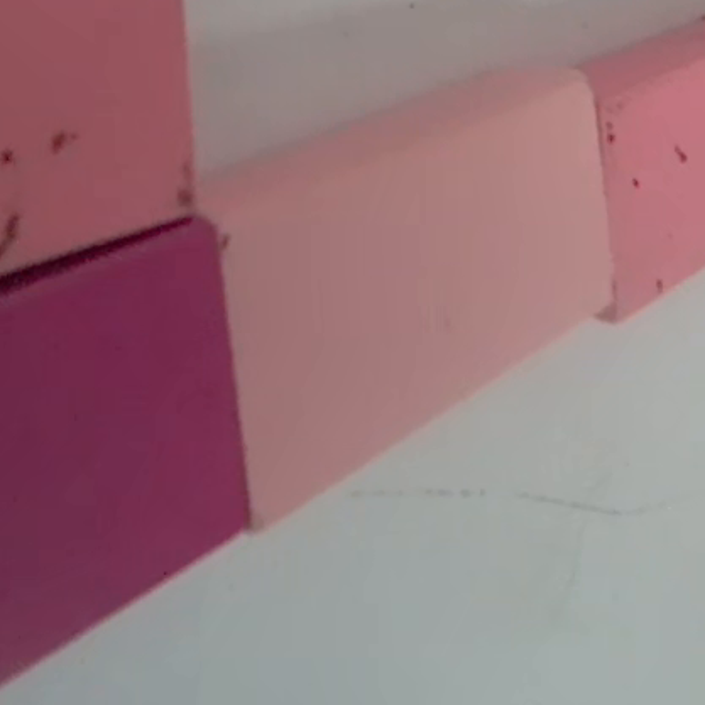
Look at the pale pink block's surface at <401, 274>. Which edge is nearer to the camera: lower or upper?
Upper.
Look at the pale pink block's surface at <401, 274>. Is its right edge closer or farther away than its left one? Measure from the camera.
Farther away.
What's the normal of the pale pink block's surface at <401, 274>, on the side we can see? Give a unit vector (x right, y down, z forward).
(0.65, 0.22, -0.73)
